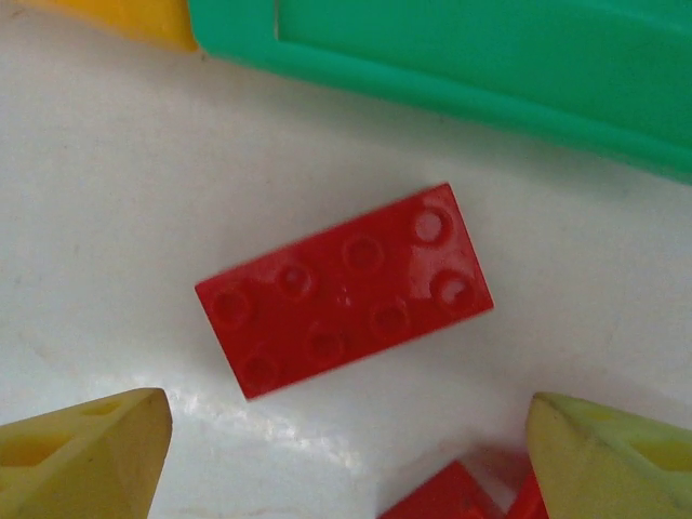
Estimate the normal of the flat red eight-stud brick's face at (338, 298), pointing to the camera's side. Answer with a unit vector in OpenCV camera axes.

x=-0.04, y=0.13, z=-0.99

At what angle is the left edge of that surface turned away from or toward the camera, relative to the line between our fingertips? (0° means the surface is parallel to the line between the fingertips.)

2 degrees away

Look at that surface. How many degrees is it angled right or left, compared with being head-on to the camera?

3 degrees left

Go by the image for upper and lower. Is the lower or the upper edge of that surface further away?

Lower

